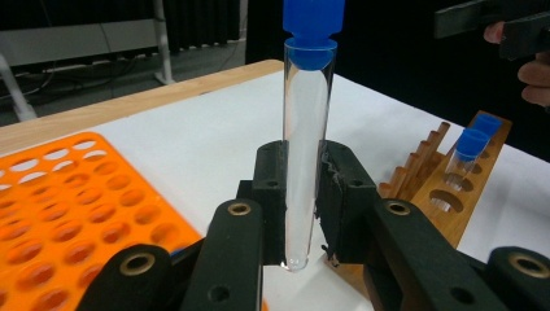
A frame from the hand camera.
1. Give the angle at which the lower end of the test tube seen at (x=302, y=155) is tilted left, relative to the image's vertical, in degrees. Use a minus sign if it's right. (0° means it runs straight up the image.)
5
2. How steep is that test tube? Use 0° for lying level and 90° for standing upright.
82°
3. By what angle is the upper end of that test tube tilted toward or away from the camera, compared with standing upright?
away from the camera by 4°
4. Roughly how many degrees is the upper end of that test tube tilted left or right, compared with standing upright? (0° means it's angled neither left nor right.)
left by 7°
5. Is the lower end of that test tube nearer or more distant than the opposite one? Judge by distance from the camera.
more distant
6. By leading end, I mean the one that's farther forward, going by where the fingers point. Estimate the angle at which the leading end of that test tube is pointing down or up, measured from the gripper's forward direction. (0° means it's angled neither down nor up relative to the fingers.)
down by 75°
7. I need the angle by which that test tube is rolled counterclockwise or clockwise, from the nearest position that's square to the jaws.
clockwise by 1°
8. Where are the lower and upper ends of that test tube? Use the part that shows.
(x=293, y=271) and (x=312, y=38)
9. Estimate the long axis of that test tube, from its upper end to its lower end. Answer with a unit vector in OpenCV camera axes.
[-0.01, 0.84, 0.54]
